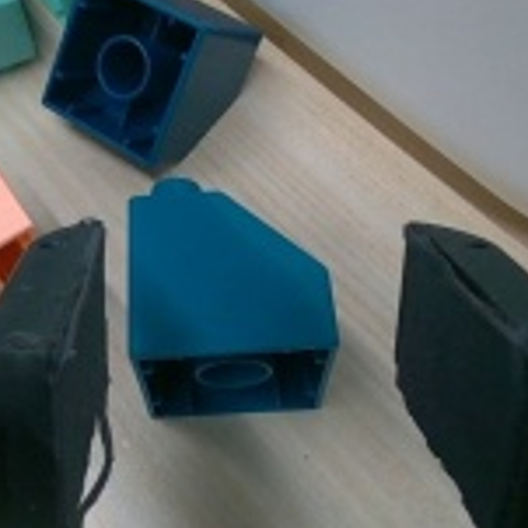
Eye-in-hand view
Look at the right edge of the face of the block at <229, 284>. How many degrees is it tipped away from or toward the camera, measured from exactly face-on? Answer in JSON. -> {"direction": "toward", "degrees": 2}
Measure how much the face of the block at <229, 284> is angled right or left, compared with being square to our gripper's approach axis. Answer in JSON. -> {"direction": "left", "degrees": 8}
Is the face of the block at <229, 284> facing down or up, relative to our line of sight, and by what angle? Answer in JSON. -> {"direction": "up", "degrees": 20}
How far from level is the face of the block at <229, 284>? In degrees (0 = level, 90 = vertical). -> 7 degrees
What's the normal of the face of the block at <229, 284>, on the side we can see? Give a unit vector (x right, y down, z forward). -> [0.00, -0.36, -0.93]
